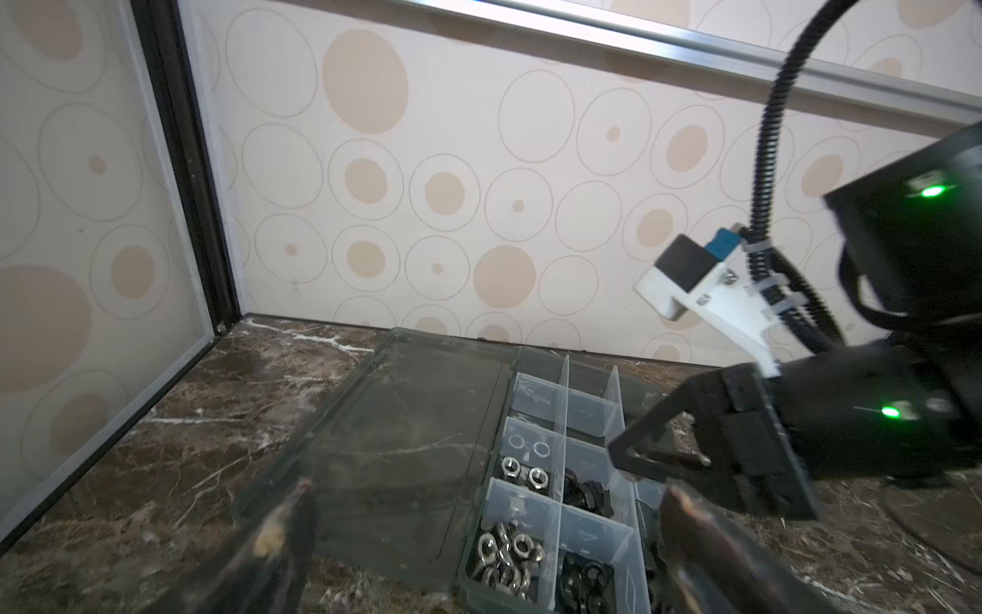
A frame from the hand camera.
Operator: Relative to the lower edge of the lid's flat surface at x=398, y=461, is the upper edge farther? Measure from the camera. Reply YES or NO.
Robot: YES
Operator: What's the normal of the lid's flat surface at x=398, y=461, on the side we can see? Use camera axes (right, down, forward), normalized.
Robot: x=0.17, y=-0.86, z=-0.48
